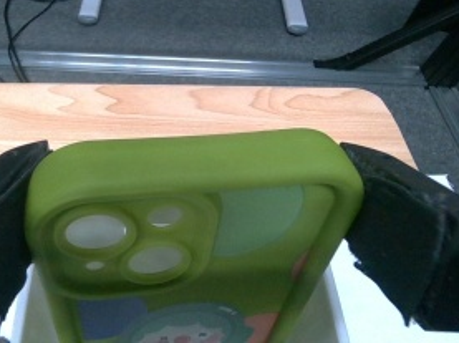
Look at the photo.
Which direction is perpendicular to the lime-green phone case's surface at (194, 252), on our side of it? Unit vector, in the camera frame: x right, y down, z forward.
(0.27, 0.61, -0.75)
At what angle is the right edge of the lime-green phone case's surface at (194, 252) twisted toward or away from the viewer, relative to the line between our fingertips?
away by 6°
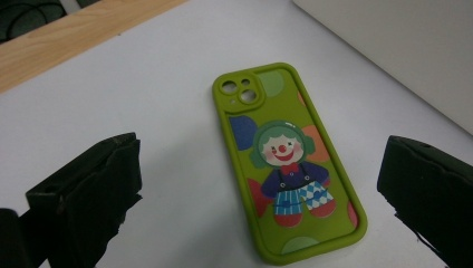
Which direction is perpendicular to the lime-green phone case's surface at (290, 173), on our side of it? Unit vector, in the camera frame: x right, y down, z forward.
(-0.01, -0.43, -0.90)
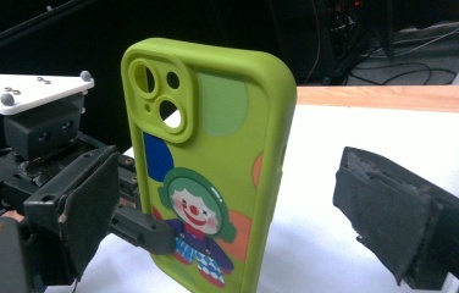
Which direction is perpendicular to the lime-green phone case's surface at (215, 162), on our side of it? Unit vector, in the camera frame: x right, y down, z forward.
(-0.50, 0.41, -0.76)
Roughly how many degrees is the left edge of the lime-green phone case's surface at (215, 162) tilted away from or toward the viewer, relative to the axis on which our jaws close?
away by 36°
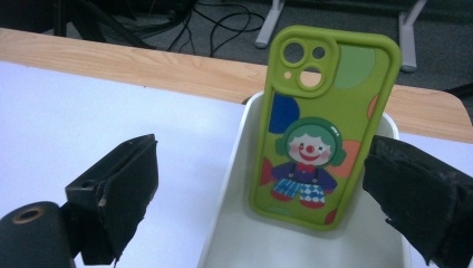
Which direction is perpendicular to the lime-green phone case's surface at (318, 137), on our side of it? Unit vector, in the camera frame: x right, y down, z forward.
(-0.25, 0.42, -0.88)
